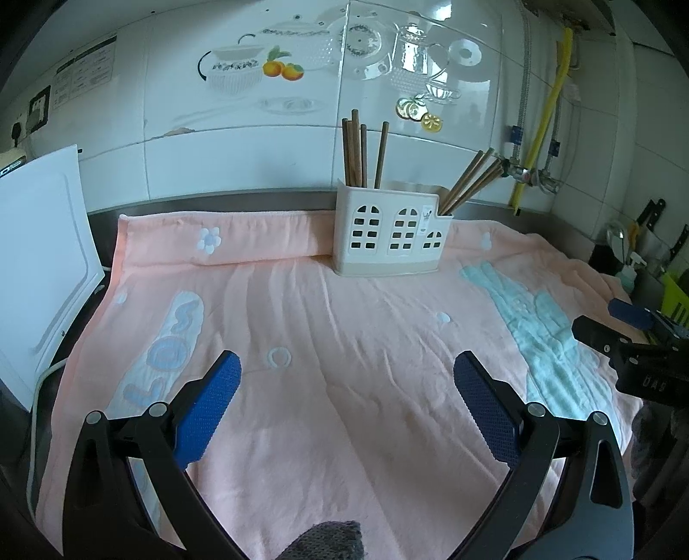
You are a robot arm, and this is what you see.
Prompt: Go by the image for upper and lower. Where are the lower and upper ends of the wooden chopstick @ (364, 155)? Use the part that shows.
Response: (364, 187) and (363, 124)

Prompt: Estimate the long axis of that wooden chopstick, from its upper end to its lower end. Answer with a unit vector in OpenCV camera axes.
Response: [0.06, 0.53, 0.84]

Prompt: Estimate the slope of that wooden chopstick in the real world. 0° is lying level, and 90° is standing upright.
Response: 64°

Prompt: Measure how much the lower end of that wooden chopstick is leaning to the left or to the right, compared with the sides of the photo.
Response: right by 1°

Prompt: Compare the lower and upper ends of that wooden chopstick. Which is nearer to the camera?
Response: upper

